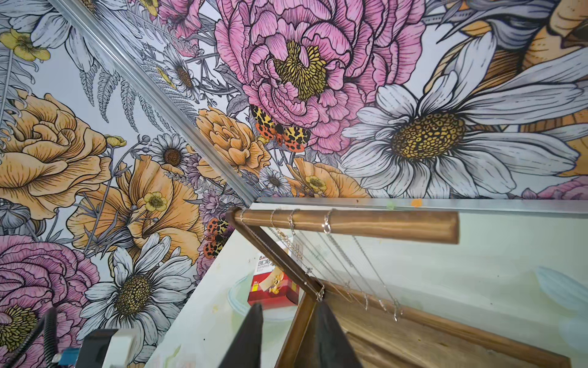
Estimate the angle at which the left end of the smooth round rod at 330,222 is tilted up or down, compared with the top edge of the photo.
Up by 3°

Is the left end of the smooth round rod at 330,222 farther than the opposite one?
Yes

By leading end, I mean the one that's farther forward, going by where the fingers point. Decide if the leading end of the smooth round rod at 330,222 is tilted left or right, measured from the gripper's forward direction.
Left

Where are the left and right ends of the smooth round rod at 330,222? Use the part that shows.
225,216 and 460,228

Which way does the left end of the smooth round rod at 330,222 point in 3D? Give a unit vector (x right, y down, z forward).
[-0.74, 0.08, 0.67]

